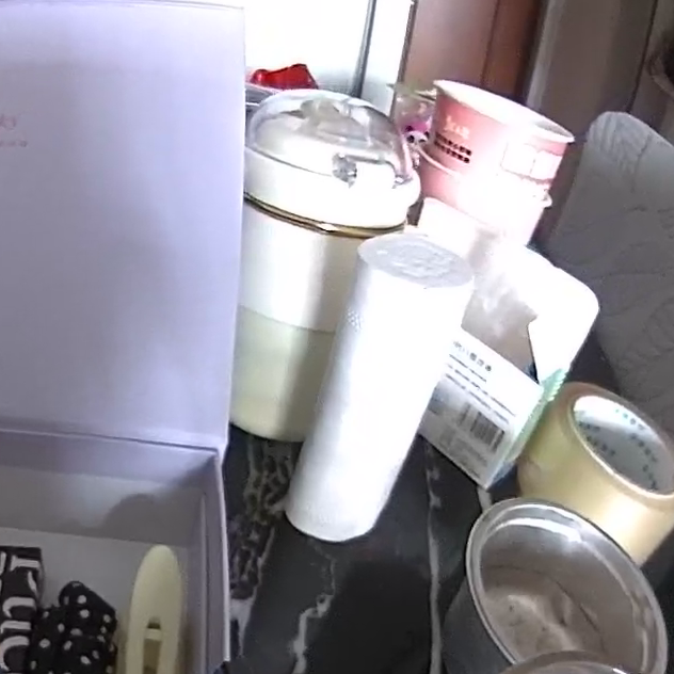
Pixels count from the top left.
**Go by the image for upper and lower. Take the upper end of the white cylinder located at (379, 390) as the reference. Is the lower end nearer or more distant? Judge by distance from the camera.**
More distant

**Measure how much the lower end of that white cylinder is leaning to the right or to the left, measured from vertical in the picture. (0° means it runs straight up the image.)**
Left by 20°

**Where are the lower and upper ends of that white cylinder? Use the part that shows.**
(319, 541) and (430, 238)

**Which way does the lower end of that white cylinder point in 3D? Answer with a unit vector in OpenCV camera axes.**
[-0.26, 0.84, 0.49]

